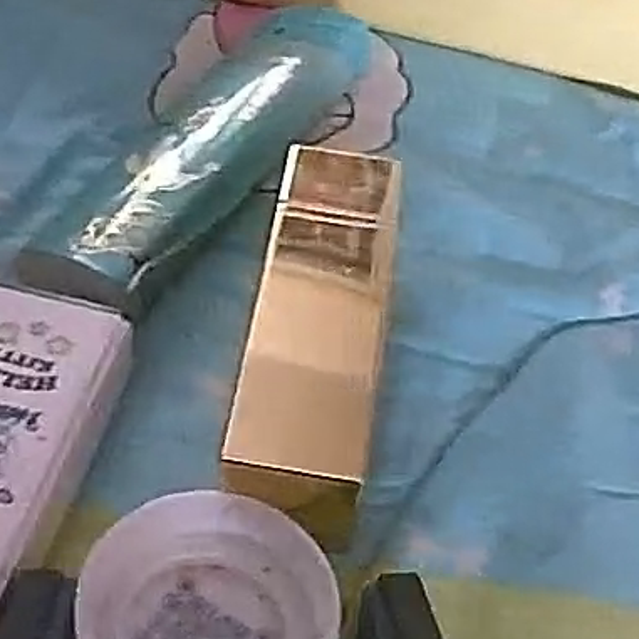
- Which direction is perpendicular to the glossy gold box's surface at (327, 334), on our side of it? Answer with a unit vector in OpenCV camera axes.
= x=0.08, y=-0.63, z=-0.77
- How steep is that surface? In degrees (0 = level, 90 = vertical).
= 1°
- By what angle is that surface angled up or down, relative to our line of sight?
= up by 39°
